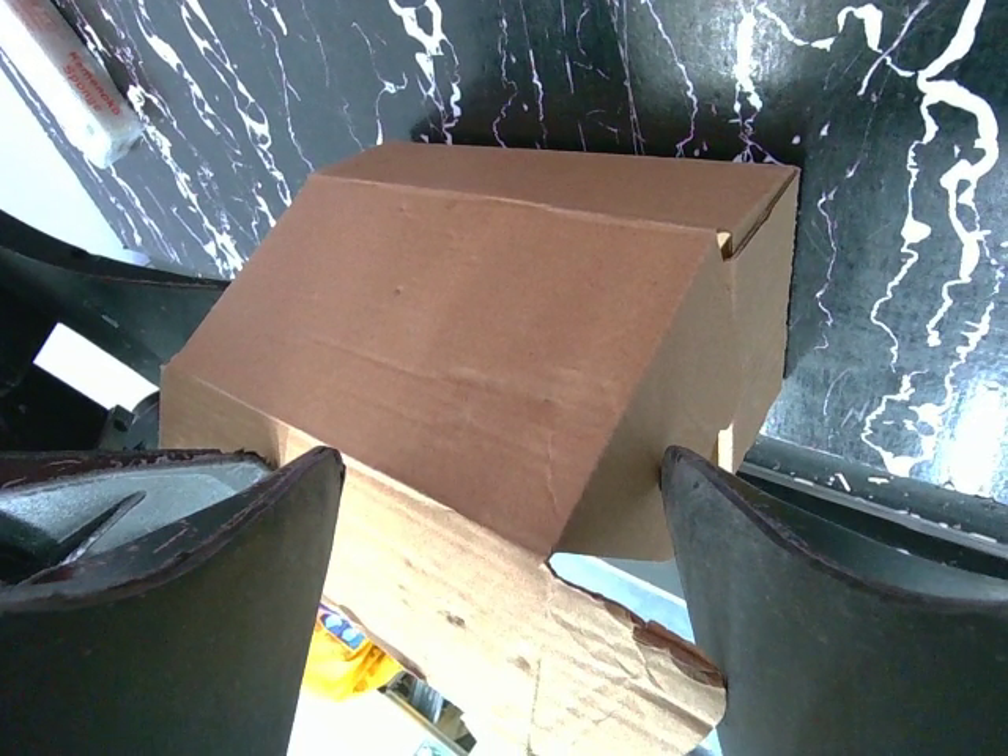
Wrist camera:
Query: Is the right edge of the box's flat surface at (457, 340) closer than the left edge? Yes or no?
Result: yes
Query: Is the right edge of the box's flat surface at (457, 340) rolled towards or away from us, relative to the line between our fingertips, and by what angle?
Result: 23 deg towards us
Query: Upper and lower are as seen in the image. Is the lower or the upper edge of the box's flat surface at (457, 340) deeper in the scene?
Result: the upper edge
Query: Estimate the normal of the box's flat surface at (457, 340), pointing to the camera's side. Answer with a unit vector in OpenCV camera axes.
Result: x=-0.40, y=-0.51, z=-0.76
